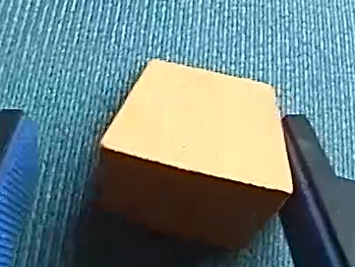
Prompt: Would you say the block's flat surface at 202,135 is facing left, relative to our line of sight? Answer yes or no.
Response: no

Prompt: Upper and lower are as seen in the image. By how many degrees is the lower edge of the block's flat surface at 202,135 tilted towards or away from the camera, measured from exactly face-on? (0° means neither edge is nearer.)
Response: towards the camera by 49°

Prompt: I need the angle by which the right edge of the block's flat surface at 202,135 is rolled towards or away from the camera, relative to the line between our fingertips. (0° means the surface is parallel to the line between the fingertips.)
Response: away from the camera by 7°

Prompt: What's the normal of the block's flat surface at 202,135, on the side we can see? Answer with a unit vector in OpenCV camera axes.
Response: (0.15, -0.74, -0.66)

